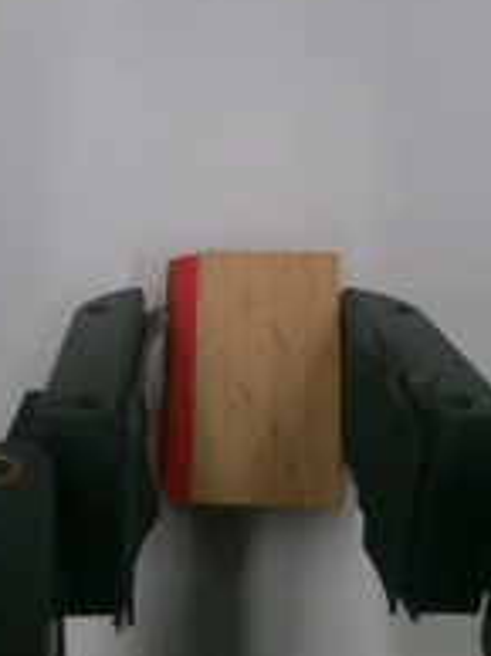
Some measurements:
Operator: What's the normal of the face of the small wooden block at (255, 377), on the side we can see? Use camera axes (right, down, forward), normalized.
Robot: (0.07, -0.19, -0.98)
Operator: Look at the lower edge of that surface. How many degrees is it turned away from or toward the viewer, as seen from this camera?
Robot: 7 degrees toward.
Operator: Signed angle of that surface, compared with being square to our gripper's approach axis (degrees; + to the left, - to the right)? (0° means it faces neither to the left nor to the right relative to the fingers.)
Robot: 2
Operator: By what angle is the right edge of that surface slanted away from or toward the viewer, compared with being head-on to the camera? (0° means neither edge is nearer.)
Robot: 5 degrees away.
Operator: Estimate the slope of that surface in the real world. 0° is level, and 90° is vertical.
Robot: 3 degrees.
